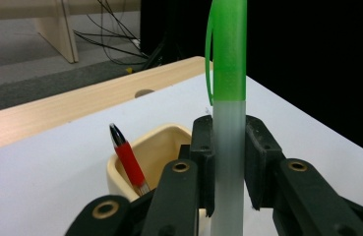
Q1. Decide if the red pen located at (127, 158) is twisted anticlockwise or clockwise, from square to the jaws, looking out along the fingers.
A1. anticlockwise

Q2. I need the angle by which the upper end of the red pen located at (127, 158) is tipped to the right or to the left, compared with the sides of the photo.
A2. left by 26°

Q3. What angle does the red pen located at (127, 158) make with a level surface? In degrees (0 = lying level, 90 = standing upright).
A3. 59°

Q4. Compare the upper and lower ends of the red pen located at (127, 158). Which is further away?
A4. lower

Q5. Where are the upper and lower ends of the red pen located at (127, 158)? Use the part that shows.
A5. (110, 123) and (144, 193)

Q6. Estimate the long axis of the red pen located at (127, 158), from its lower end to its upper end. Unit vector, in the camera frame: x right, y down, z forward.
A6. (-0.29, -0.88, -0.37)

